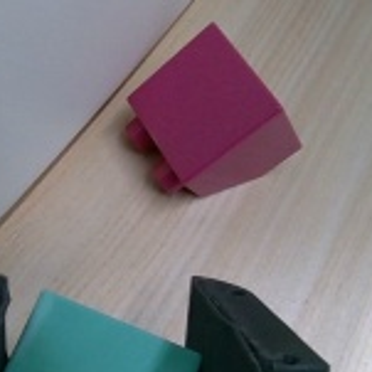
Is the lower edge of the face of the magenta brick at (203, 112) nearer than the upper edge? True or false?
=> True
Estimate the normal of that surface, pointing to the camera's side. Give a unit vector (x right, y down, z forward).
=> [-0.32, -0.21, -0.92]
